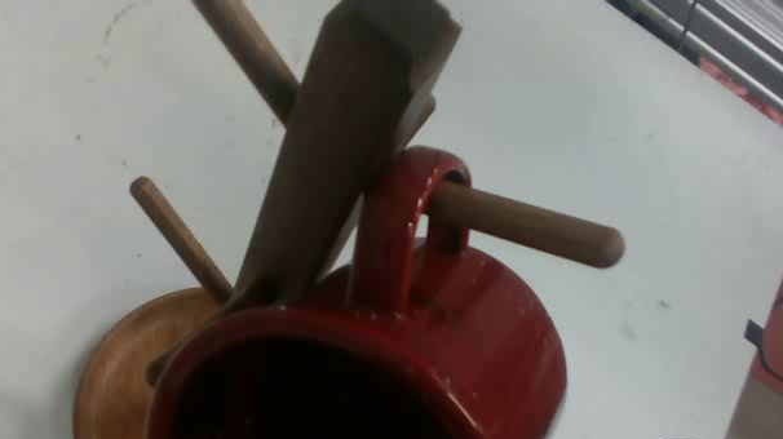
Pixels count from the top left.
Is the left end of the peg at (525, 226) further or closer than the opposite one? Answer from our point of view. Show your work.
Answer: Ends: left (432, 196); right (623, 257)
Axis, right to left (right, down, forward): (-0.78, -0.28, 0.55)
Result: further
